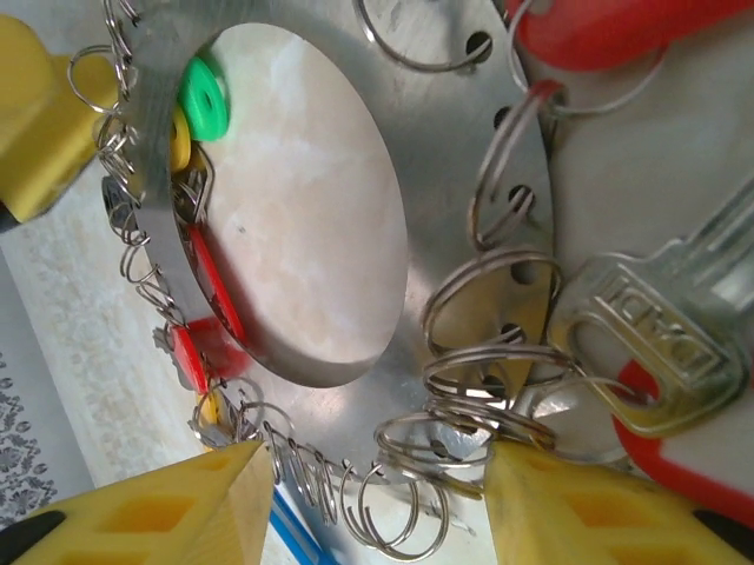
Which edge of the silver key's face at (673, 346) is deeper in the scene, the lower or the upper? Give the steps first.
Normal (right, down, forward): (-0.74, 0.09, -0.67)
Result: lower

